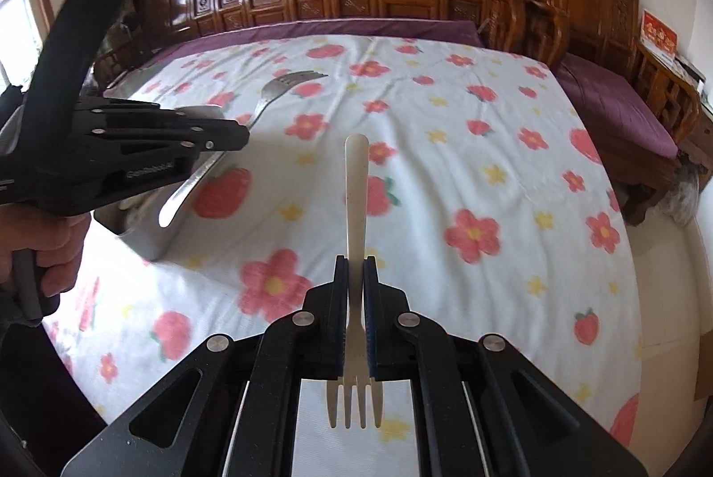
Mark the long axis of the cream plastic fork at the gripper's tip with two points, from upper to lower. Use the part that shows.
(356, 134) and (354, 428)
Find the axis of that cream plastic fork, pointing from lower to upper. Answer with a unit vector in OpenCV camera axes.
(0.01, -0.96, 0.27)
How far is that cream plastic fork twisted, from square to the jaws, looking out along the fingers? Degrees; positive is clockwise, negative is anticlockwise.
0
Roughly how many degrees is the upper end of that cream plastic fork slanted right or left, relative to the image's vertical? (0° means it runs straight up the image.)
0 degrees
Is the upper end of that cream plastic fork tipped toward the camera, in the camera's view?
no
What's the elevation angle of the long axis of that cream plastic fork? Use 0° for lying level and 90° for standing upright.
14 degrees
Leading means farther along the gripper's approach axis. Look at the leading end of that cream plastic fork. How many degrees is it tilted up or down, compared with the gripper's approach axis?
51 degrees up
